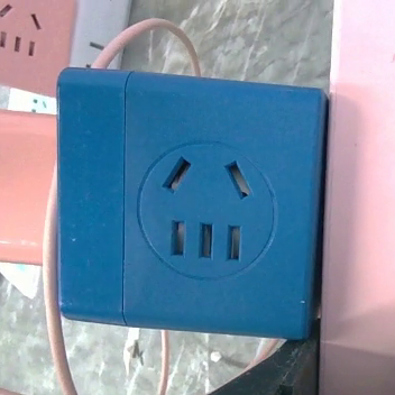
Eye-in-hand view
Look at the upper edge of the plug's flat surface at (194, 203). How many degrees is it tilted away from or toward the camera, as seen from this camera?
2° toward the camera
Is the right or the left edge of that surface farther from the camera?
the left edge
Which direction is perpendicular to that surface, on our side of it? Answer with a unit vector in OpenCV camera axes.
(-0.35, 0.01, -0.94)
